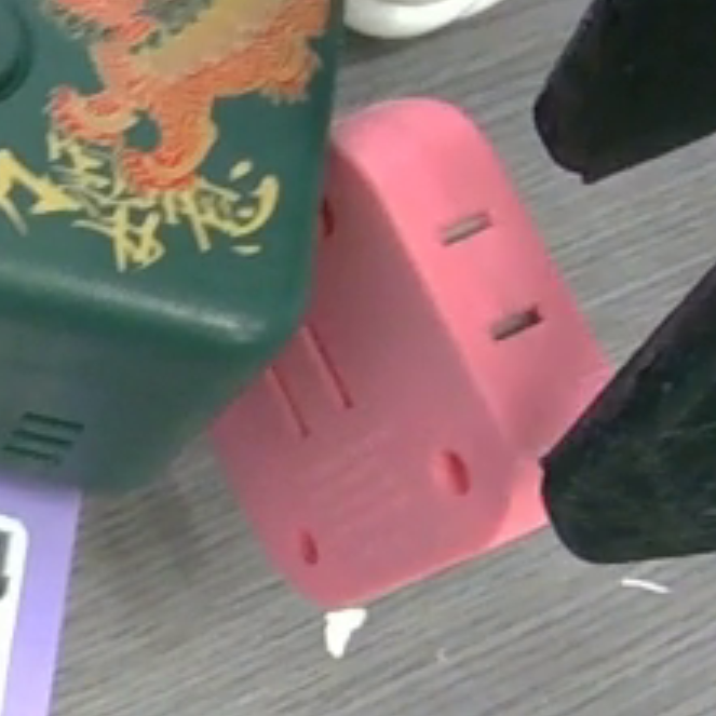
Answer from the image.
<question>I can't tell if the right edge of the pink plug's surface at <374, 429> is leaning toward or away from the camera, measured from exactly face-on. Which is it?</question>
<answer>Toward.</answer>
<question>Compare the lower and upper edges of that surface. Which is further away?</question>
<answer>Lower.</answer>
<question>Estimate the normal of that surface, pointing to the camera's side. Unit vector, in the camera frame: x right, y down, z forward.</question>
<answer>(-0.74, 0.33, -0.59)</answer>
